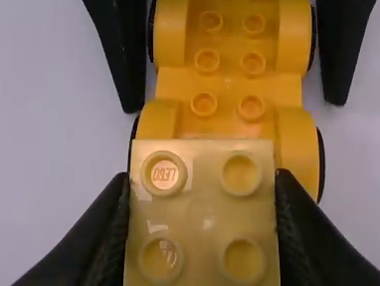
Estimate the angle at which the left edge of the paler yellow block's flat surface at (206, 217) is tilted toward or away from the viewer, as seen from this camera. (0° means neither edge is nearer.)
Away by 1°.

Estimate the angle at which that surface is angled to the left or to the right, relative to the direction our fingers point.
Left by 1°.

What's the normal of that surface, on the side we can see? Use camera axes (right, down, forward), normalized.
(-0.06, -0.11, -0.99)

